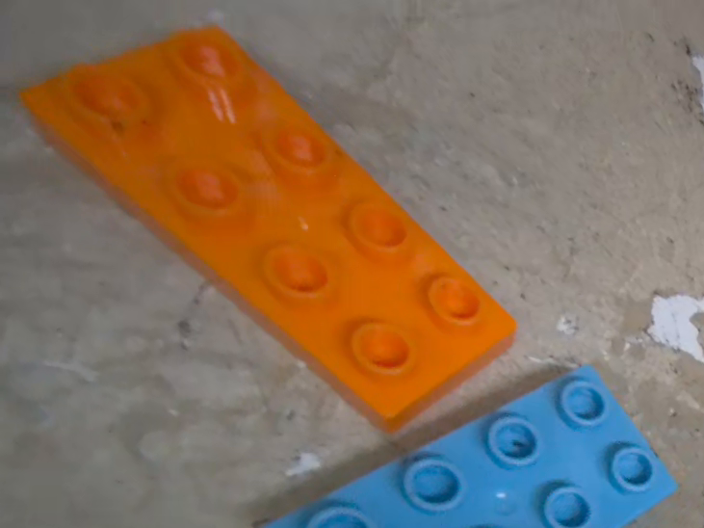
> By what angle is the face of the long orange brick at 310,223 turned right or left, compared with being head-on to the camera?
left by 4 deg
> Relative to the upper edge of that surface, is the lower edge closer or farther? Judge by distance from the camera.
closer
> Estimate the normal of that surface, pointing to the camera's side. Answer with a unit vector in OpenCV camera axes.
[-0.03, -0.46, -0.89]
